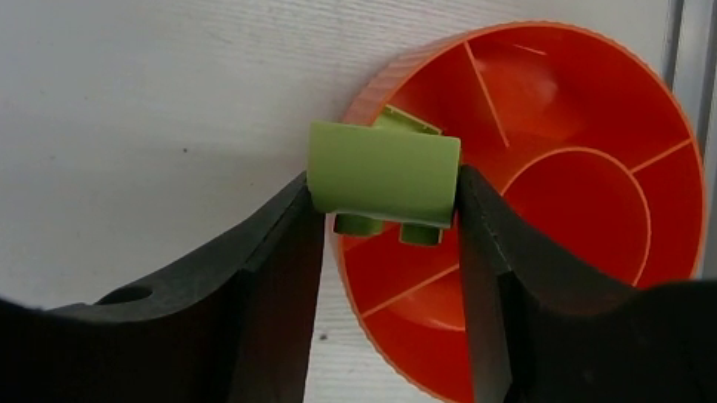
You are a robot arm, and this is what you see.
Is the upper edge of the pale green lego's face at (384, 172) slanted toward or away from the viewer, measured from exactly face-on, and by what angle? 6 degrees toward.
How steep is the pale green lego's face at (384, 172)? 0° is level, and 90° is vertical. 16 degrees.
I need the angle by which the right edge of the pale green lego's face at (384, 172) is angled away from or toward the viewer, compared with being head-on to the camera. 4 degrees toward.
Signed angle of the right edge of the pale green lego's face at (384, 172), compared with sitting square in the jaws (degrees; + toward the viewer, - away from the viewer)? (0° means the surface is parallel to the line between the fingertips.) 1
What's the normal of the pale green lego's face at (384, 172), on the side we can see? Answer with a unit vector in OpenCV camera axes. [-0.11, 0.15, -0.98]
